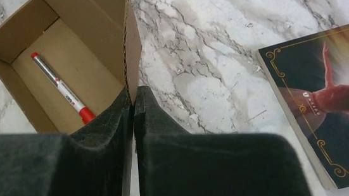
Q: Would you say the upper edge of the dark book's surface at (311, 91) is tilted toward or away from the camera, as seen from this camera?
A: away
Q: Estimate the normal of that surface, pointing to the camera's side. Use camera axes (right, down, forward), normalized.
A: [-0.05, -0.36, -0.93]
